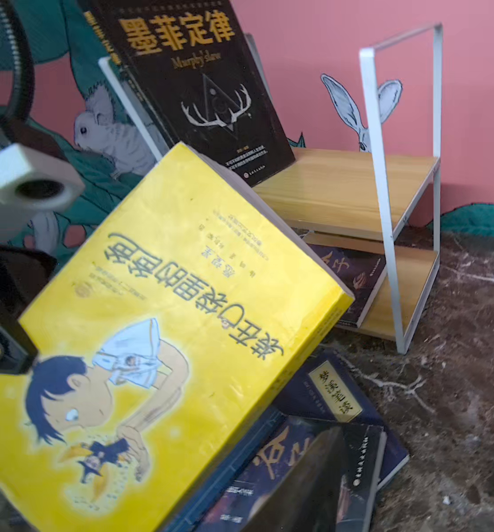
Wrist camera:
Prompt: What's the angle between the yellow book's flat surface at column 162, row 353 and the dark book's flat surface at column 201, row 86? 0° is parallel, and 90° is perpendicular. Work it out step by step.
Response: Normal (right, down, forward): (-0.49, -0.06, -0.87)
Other normal: (0.57, 0.17, -0.81)
Result: 65 degrees.

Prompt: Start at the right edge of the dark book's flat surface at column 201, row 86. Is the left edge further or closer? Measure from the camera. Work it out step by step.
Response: Normal (right, down, forward): (0.57, 0.17, -0.81)
Result: Closer.

